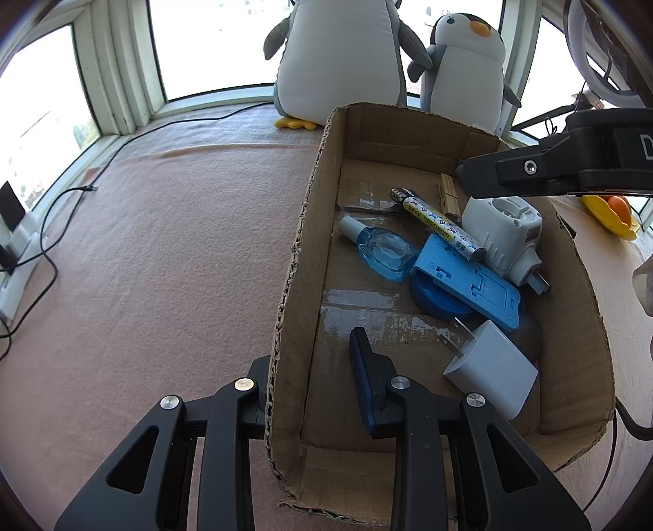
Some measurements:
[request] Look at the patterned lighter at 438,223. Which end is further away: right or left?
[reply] The left end.
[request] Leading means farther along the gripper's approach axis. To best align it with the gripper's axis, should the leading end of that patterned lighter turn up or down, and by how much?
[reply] Turn it 31 degrees down.
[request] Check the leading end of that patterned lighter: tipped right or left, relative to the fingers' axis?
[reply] Left.
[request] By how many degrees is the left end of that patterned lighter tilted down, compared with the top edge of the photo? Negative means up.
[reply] -39
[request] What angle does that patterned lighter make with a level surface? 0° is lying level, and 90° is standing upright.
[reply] 9 degrees.
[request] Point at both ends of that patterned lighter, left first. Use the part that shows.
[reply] 392,189 and 482,260
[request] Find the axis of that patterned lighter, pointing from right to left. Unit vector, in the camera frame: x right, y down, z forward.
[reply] [-0.47, -0.63, 0.62]
